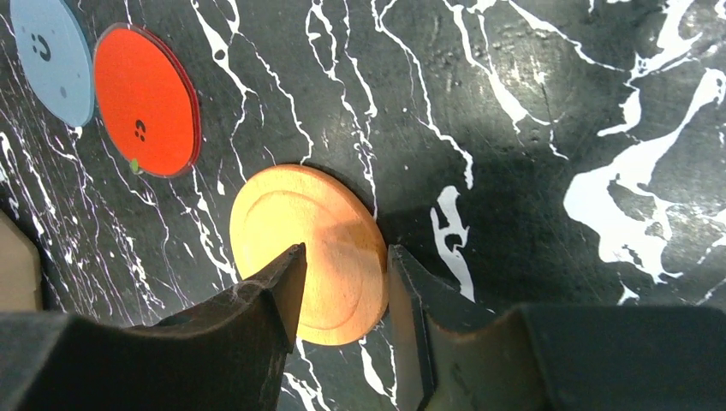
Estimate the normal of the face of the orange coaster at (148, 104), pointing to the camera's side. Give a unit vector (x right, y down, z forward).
(-0.49, 0.30, -0.82)

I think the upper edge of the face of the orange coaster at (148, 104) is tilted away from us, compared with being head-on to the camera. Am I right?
No.

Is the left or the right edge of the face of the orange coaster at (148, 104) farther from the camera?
Left.

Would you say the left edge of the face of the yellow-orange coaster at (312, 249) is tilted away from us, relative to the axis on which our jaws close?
Yes.

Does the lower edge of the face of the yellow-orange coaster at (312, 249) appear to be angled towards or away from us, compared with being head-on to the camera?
Away.

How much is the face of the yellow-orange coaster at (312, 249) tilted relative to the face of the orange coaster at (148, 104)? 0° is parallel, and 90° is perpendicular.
3 degrees.

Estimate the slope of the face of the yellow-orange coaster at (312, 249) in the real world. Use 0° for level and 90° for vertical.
3 degrees.

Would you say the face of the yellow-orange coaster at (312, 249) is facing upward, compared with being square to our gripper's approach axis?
Yes.

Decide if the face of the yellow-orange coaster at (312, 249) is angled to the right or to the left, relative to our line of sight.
Left.

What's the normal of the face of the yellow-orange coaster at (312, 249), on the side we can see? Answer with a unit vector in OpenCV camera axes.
(-0.48, 0.26, -0.84)

